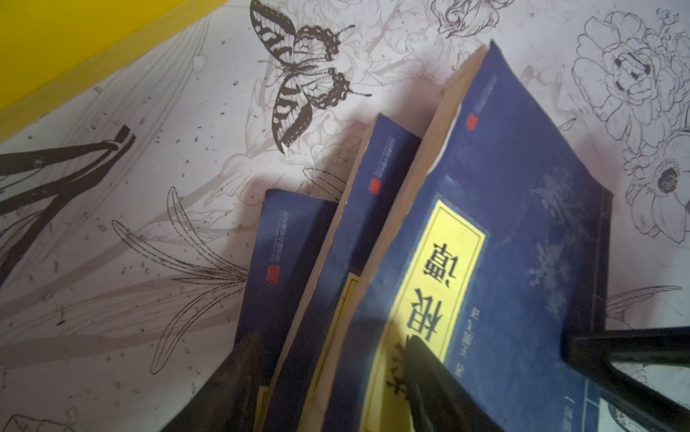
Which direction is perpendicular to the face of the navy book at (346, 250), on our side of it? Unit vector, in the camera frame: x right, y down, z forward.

x=0.36, y=-0.20, z=-0.91

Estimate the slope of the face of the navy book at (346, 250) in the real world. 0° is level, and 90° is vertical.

11 deg

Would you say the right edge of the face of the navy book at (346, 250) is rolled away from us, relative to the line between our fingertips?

yep

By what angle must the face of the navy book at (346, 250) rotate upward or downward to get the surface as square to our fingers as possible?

turn it down by 40 deg

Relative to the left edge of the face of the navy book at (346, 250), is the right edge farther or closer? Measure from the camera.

farther

